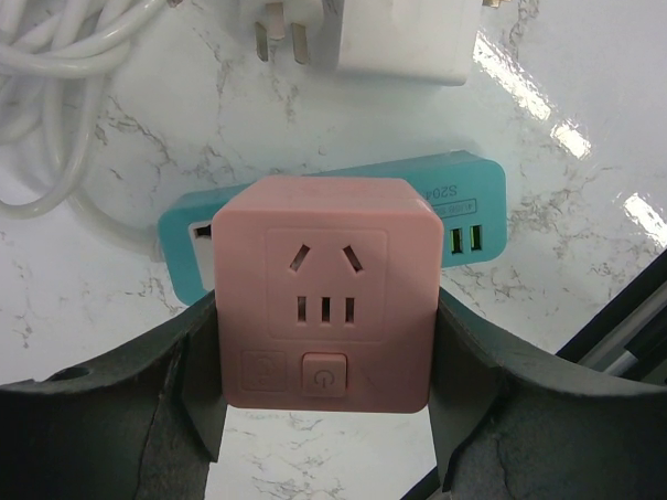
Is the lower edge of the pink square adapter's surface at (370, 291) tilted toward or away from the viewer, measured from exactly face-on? Away
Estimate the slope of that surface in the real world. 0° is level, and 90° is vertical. 7°
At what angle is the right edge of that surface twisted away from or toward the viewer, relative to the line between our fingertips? 1° toward
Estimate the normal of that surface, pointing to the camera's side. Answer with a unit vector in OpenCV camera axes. (-0.03, 0.25, -0.97)
